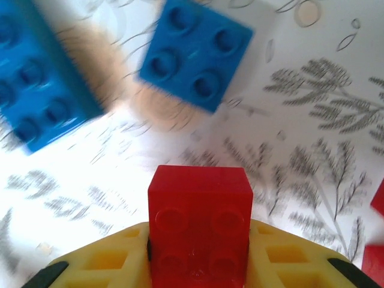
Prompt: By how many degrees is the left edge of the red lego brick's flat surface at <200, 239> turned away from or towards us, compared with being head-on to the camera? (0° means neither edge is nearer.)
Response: away by 1°

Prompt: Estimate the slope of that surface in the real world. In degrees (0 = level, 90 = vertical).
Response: 6°

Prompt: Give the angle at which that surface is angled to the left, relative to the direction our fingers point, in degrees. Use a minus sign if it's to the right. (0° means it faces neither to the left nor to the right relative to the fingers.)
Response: 2

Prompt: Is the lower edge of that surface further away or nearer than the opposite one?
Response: further away

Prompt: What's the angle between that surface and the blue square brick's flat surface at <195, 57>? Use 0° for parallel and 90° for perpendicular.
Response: 7°

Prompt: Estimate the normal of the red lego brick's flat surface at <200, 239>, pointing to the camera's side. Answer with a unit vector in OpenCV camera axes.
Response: [-0.04, 0.21, -0.98]

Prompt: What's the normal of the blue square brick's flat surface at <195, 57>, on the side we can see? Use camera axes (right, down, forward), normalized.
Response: [-0.10, 0.32, -0.94]

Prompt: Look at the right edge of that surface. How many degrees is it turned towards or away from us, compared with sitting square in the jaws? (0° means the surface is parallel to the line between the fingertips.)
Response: towards by 5°

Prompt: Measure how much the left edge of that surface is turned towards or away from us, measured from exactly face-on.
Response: away by 5°

